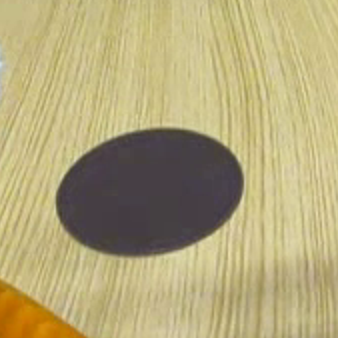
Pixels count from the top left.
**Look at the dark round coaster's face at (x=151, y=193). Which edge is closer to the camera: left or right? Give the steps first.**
Normal (right, down, forward): x=-0.14, y=-0.68, z=-0.72
Result: right

